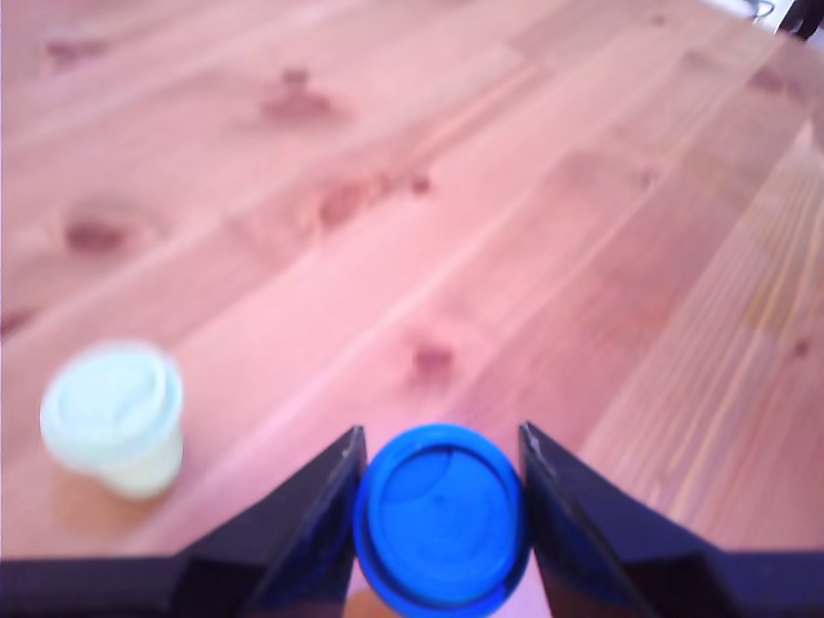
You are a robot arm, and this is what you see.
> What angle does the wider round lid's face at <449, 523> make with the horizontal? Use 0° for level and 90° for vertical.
5°.
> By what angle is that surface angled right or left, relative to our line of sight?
Right by 7°.
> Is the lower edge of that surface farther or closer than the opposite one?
Closer.
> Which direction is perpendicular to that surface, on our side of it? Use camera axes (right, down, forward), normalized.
[0.06, -0.57, -0.82]
